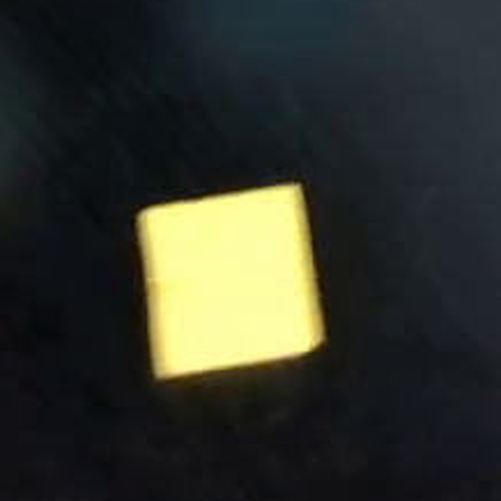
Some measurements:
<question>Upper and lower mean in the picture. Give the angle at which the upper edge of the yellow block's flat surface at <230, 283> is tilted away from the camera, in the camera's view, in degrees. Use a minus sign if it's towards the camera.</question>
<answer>7</answer>
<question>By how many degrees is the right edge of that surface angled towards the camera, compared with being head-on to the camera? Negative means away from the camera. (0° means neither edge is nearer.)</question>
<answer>-4</answer>
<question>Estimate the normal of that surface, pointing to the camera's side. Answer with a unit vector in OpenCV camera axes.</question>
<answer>[0.08, -0.14, -0.99]</answer>
